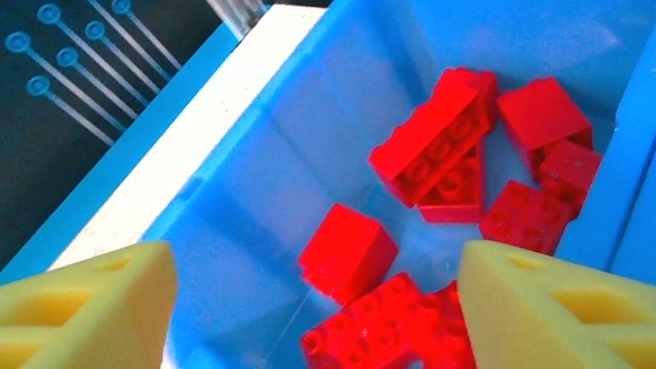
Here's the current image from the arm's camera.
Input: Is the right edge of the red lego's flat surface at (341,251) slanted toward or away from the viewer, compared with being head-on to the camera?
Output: toward
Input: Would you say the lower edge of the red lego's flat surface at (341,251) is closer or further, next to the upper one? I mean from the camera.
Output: closer
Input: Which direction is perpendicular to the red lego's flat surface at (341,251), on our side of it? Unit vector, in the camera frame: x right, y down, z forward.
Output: [-0.38, -0.47, -0.80]
